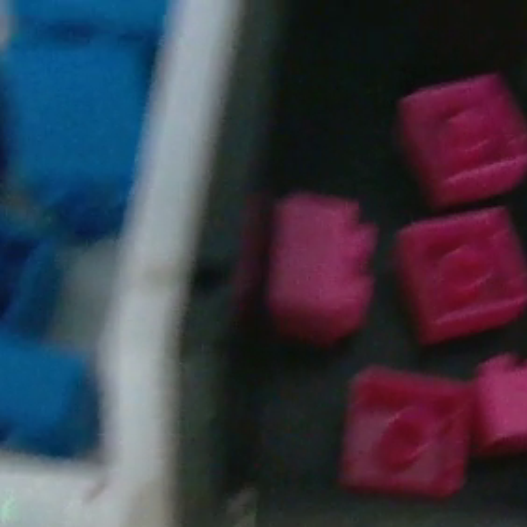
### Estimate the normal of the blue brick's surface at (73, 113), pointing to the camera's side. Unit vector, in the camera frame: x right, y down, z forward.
(-0.06, -0.41, -0.91)

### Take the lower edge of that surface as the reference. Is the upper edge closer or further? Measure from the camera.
Further

